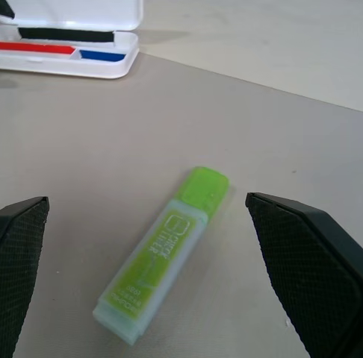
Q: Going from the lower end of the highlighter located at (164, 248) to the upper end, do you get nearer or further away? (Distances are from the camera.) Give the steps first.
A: Ends: upper (213, 169); lower (111, 332)
Axis, lower to upper (right, down, forward): [0.43, -0.62, 0.66]
Result: Further away
